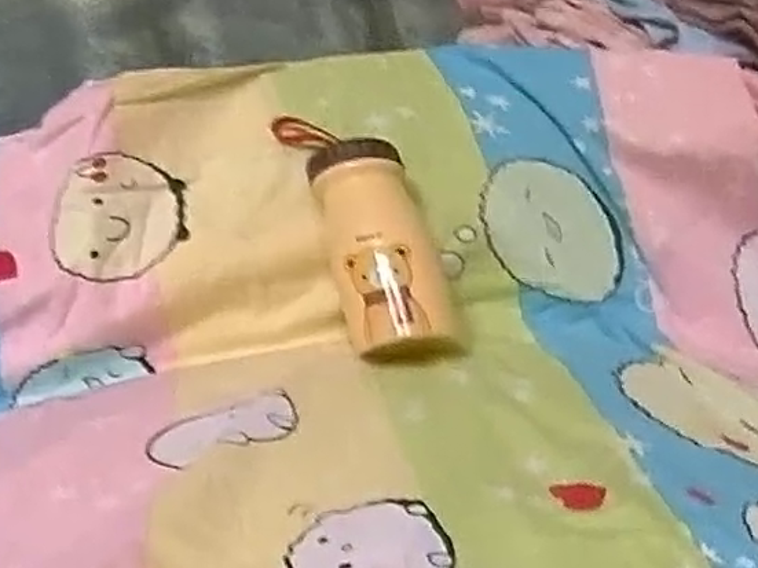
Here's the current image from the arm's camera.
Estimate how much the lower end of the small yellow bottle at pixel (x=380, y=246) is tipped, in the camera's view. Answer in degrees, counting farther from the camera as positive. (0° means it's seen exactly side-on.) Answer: -24
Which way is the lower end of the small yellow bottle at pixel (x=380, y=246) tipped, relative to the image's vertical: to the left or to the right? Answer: right
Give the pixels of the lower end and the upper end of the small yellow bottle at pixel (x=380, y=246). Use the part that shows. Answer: (x=411, y=356) and (x=344, y=138)
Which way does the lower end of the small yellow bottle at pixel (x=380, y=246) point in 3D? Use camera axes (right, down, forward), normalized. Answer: x=0.21, y=0.91, z=-0.36
